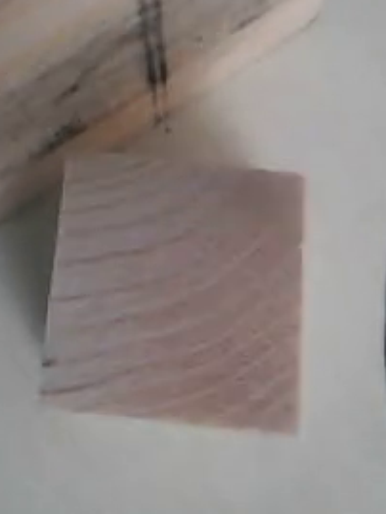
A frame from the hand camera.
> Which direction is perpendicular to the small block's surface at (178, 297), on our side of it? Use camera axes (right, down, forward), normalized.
[0.01, -0.10, -1.00]
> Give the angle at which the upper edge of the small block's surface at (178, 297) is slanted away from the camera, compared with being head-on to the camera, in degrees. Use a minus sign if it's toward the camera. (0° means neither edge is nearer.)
3
